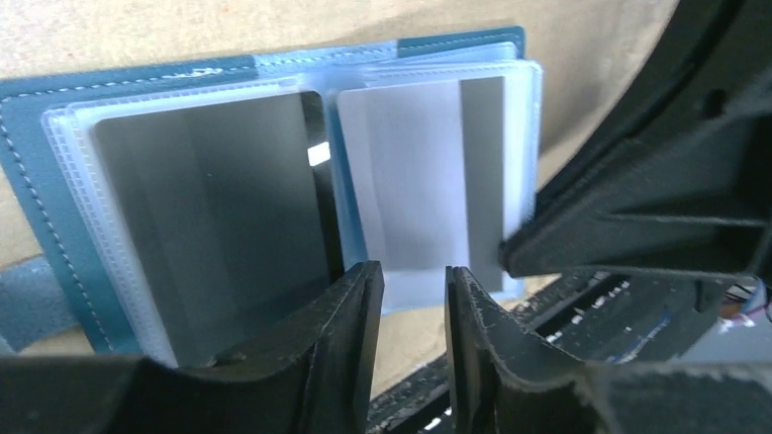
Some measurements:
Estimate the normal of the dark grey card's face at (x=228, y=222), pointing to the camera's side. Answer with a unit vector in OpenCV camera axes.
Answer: (0.46, 0.33, -0.83)
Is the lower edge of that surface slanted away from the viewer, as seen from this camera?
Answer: yep
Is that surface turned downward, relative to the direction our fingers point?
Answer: nope
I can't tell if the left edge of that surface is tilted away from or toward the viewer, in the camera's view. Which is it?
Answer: toward the viewer
